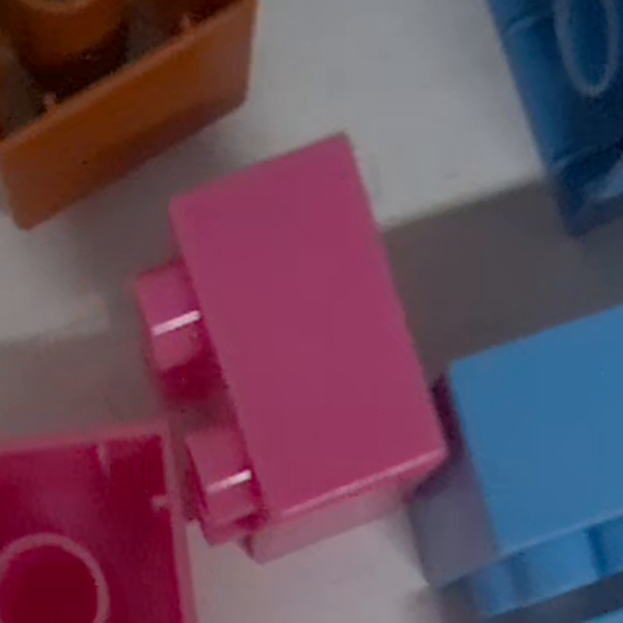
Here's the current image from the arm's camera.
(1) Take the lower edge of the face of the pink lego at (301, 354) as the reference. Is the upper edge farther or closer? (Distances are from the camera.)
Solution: Farther.
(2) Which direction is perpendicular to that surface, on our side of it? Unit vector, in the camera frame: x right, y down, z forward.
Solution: (0.10, -0.31, -0.94)
